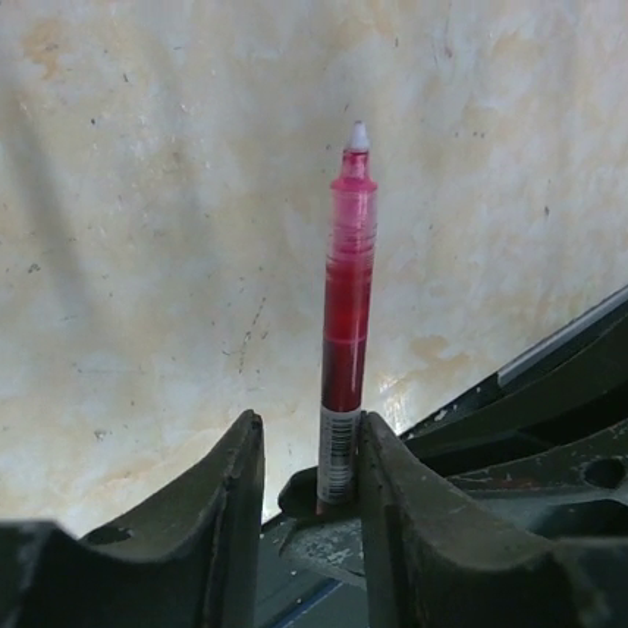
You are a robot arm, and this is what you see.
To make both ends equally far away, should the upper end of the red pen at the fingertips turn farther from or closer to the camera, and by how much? turn it 30° farther from the camera
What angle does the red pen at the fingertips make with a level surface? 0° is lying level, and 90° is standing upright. 7°
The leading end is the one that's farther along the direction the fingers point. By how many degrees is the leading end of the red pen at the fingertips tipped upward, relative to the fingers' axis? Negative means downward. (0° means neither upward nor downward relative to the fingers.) 71
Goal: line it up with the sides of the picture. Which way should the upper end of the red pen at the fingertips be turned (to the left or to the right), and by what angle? turn it 4° left
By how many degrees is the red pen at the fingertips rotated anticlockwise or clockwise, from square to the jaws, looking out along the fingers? 3° clockwise
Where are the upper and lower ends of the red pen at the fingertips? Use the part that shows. <360, 122> and <333, 509>
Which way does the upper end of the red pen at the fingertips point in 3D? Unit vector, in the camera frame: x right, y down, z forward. x=0.03, y=-0.89, z=-0.45
